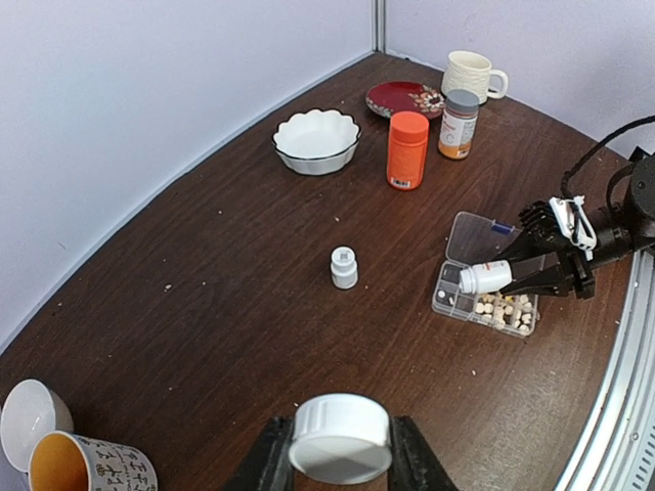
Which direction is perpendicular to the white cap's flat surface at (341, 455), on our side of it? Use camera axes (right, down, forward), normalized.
x=-0.10, y=0.39, z=-0.91

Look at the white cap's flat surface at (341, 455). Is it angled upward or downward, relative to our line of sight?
Down.

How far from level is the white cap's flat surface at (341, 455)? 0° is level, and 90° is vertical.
59 degrees.

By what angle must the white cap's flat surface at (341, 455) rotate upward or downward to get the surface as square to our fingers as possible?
Turn it up by 1 degree.

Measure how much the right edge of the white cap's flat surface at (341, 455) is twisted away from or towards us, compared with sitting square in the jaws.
Towards by 4 degrees.

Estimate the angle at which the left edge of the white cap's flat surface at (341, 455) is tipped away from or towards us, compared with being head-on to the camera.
Away by 7 degrees.

